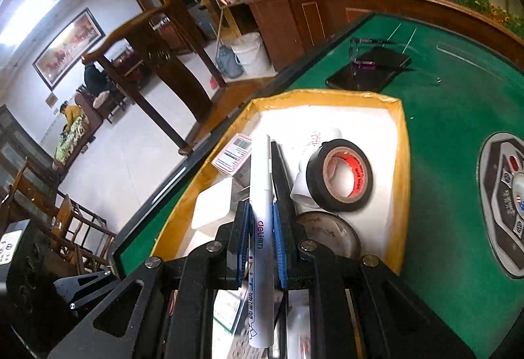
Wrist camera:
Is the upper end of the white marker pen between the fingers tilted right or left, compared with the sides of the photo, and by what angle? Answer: 0°.
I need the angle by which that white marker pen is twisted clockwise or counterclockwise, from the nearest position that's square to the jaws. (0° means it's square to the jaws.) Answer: 0°.
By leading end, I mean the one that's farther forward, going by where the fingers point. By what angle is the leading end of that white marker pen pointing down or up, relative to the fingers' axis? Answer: Up by 48°.
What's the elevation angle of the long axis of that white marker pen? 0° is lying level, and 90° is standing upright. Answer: 9°.
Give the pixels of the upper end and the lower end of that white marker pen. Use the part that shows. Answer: (261, 133) and (262, 348)
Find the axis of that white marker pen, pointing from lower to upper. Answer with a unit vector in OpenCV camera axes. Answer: [0.00, -0.94, 0.34]
